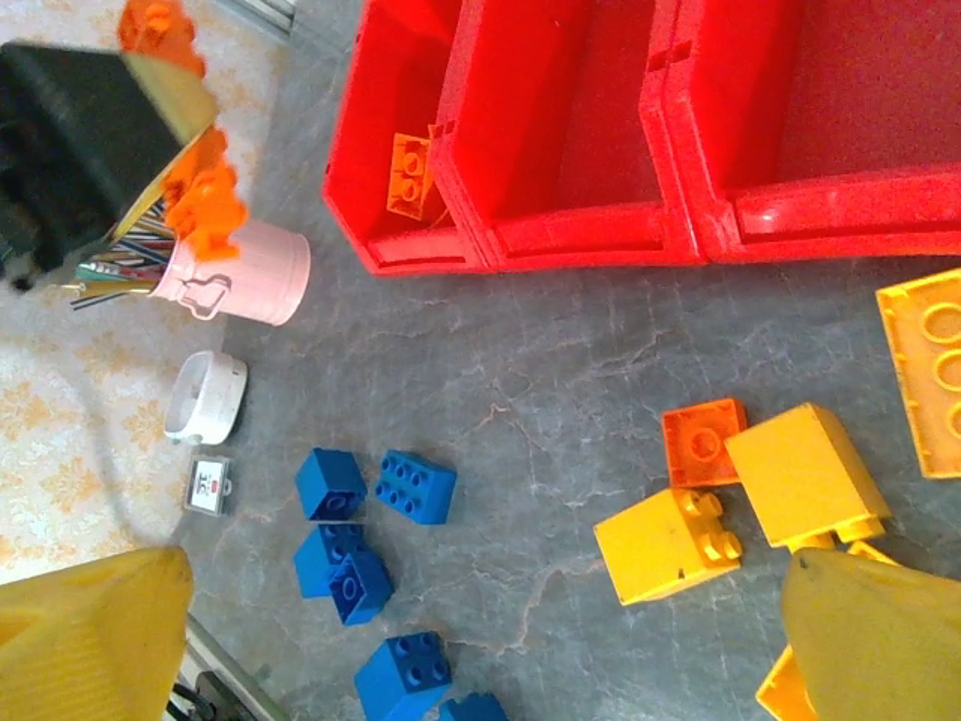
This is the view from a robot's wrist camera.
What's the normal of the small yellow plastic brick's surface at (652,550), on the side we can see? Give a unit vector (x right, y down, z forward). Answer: (-0.70, -0.20, -0.68)
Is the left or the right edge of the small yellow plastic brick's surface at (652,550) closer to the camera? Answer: right
